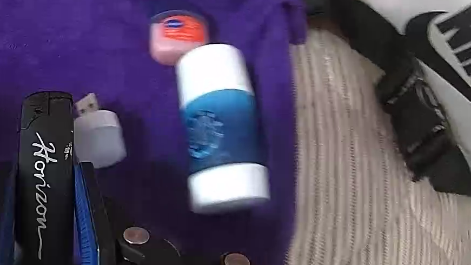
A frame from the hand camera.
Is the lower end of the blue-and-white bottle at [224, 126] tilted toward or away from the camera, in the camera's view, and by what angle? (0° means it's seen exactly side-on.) Toward the camera by 25 degrees
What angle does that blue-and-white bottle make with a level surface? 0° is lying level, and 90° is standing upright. 2 degrees
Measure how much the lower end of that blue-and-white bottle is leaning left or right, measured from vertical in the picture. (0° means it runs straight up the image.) Right by 7 degrees
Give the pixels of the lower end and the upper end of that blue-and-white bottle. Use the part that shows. [231, 212] and [210, 42]
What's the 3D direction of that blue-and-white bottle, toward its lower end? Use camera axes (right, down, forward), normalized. [0.14, 0.92, -0.37]
